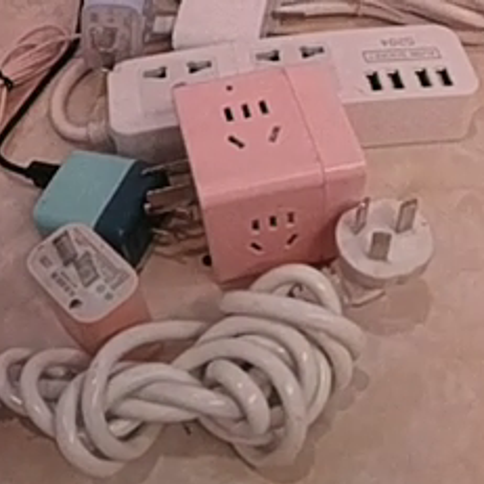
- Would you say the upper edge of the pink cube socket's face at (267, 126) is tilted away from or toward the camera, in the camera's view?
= away
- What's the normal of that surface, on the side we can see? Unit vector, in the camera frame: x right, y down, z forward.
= (-0.07, -0.54, -0.84)
